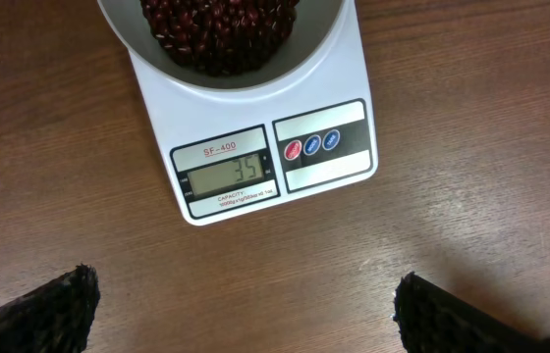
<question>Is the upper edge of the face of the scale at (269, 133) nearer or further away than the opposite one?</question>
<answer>nearer</answer>
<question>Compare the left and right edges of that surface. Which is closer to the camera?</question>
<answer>left</answer>
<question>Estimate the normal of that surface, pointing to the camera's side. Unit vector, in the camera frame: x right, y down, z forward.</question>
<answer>x=0.19, y=0.27, z=-0.94</answer>
